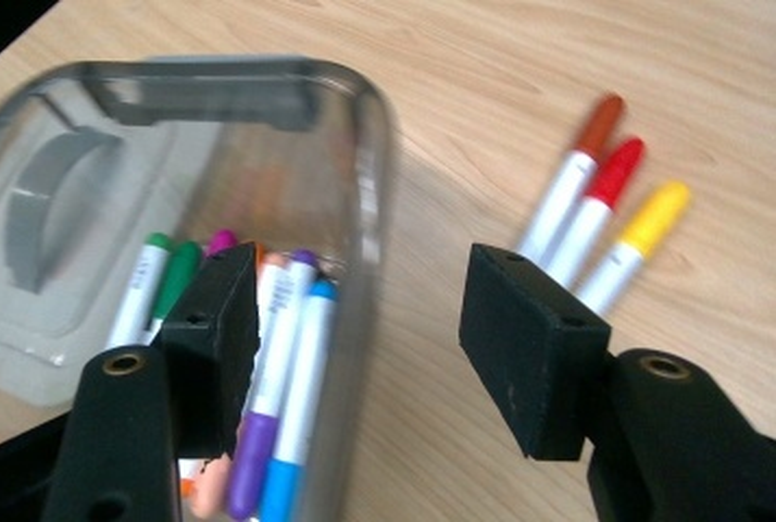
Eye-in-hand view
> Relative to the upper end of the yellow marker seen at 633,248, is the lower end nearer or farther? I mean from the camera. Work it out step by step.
Ends: lower 587,308; upper 683,183
Axis, upper to lower (right, down, forward): (-0.63, 0.74, -0.24)
Result: nearer
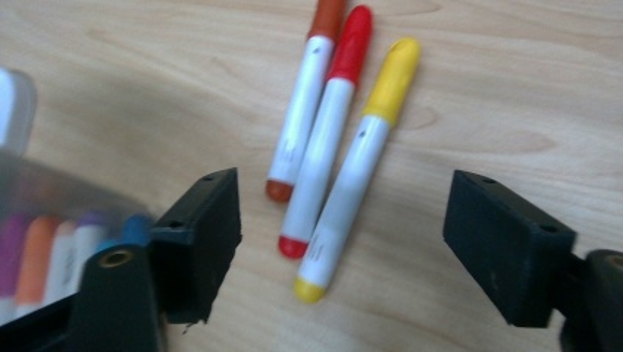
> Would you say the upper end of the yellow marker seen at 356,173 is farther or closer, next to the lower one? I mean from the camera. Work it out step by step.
Ends: upper 412,38; lower 303,301
Axis, lower to upper (right, down, forward): (0.40, -0.91, 0.12)
Result: farther
